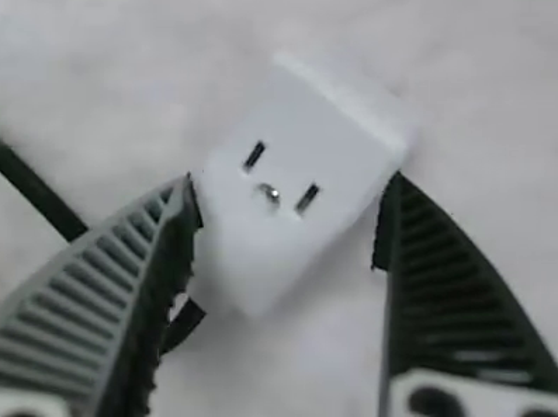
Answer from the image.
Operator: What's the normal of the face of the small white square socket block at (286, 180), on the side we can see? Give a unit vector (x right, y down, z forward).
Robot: (-0.20, 0.34, -0.92)
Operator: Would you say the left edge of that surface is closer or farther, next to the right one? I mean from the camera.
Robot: Farther.
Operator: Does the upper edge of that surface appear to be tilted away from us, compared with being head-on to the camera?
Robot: Nope.
